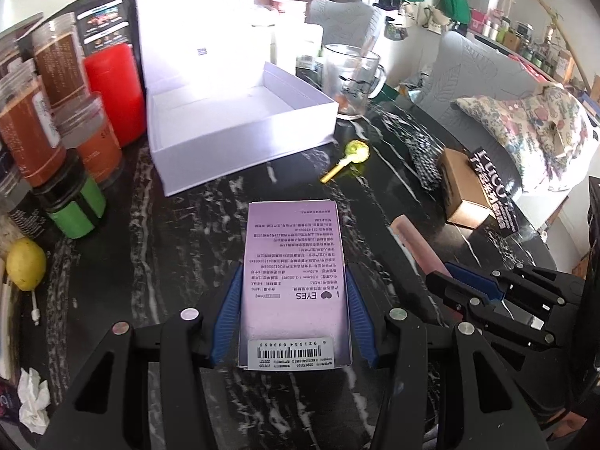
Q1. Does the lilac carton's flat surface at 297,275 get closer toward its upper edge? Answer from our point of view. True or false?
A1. false

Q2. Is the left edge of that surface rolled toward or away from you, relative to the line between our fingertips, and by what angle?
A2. away by 1°

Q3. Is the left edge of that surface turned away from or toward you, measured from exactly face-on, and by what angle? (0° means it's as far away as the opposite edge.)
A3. toward by 1°

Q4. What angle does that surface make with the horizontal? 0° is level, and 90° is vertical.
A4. 6°

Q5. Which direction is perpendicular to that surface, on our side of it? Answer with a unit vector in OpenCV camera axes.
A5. x=0.03, y=-0.51, z=-0.86

